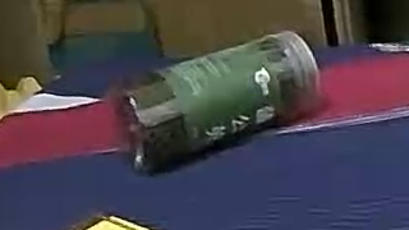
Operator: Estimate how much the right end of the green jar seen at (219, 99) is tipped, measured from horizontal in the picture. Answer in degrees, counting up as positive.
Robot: 23
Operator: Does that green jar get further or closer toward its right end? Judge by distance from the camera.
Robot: further
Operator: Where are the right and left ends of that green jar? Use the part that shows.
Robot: (316, 58) and (123, 141)
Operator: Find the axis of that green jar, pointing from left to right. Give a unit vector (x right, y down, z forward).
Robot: (0.84, -0.36, 0.40)
